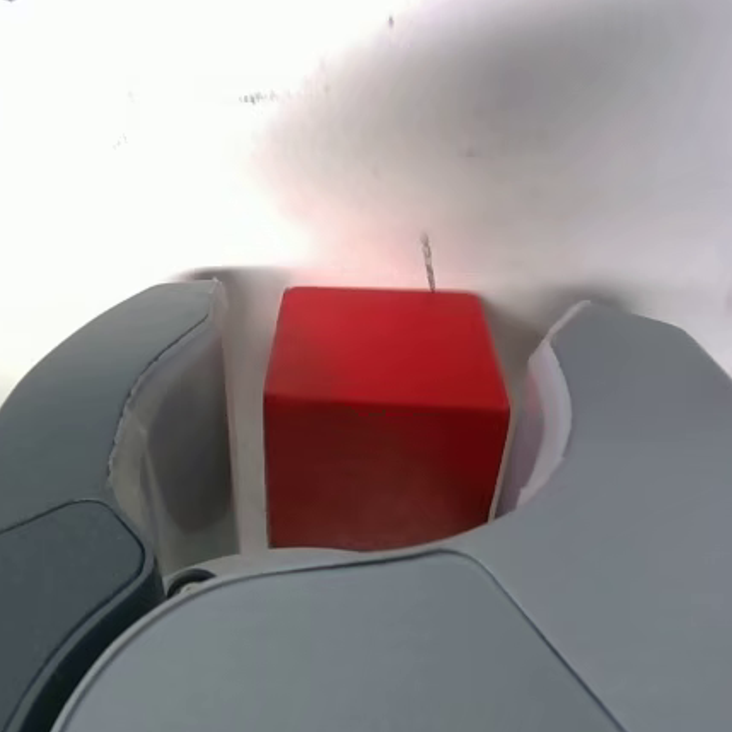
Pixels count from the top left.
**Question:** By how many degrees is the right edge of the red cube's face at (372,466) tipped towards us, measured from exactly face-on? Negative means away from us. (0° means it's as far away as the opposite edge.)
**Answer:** 4

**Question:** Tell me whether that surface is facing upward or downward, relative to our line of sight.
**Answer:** down

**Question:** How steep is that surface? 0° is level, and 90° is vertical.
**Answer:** 5 degrees

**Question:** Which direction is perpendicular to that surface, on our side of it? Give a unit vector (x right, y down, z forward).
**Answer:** [-0.05, 0.49, -0.87]

